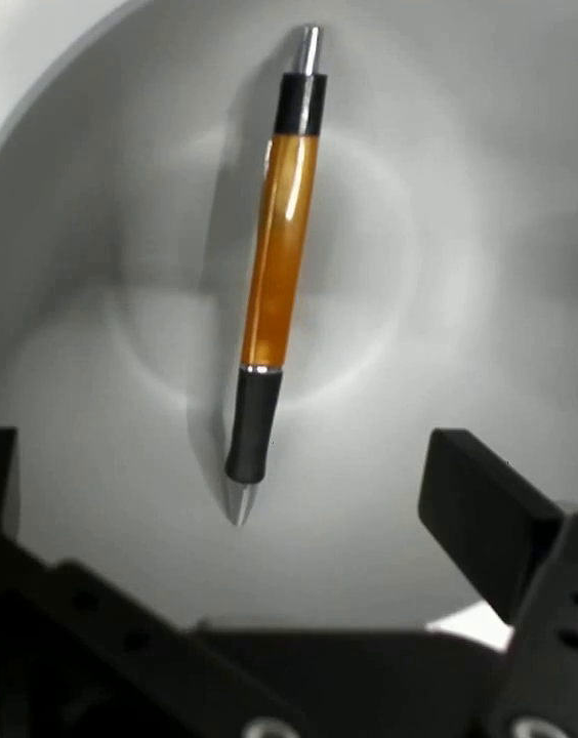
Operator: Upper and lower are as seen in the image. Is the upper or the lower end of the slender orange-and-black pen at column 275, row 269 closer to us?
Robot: upper
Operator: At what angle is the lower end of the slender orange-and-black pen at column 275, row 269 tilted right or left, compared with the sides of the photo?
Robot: 8 deg left
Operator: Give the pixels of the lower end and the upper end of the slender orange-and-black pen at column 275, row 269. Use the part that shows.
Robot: column 243, row 489 and column 311, row 27
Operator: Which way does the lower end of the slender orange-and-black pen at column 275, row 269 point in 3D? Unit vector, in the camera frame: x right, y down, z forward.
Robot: x=-0.14, y=0.92, z=0.37
